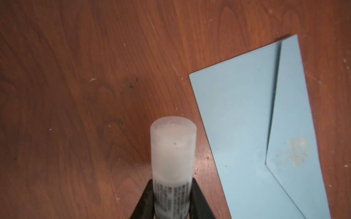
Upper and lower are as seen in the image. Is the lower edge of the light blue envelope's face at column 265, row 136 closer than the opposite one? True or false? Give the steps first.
Normal (right, down, forward): [0.07, 0.07, -1.00]
Result: False.
